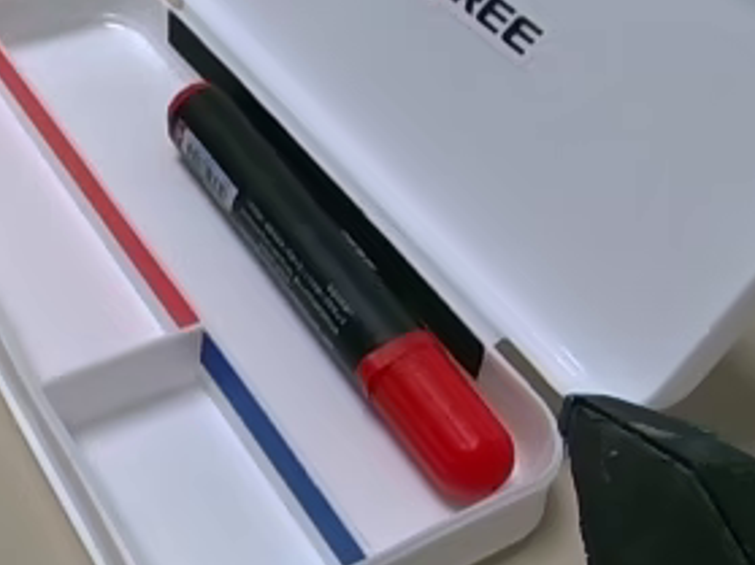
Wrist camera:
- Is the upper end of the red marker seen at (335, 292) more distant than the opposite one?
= Yes.
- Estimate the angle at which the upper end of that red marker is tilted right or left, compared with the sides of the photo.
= Left by 38 degrees.
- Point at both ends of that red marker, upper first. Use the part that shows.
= (180, 92) and (491, 494)
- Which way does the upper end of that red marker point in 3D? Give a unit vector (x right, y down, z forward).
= [-0.53, -0.66, 0.53]
